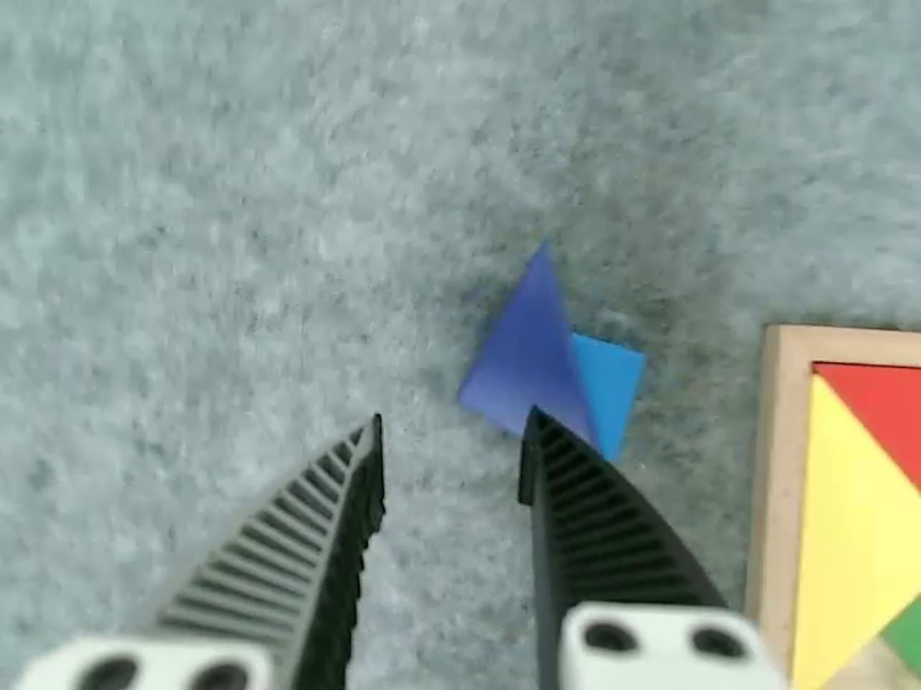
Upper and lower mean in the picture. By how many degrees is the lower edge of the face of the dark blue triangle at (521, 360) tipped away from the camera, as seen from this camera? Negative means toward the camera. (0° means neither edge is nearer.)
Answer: 7
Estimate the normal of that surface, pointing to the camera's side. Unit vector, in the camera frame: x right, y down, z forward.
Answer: x=-0.06, y=0.11, z=-0.99
